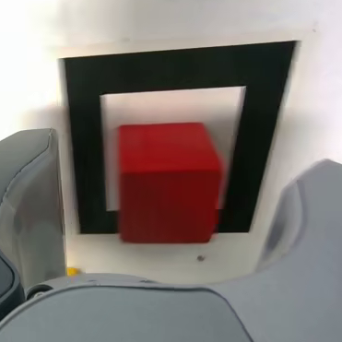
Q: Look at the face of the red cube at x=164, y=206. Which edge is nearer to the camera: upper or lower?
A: Upper.
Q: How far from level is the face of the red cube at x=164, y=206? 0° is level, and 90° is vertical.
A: 1°.
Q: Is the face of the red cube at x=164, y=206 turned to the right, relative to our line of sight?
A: Yes.
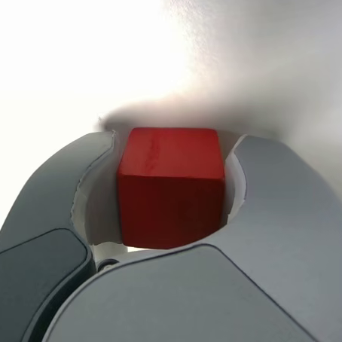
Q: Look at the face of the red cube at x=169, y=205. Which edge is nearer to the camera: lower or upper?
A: Upper.
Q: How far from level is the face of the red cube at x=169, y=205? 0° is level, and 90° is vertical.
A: 6°.
